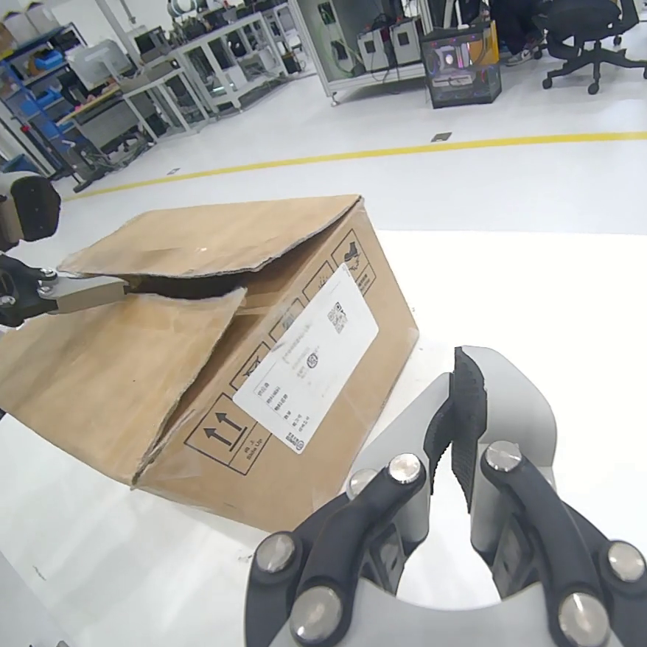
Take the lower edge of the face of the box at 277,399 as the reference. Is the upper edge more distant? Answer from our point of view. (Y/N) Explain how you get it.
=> Normal (right, down, forward): [0.72, 0.10, -0.68]
Result: N
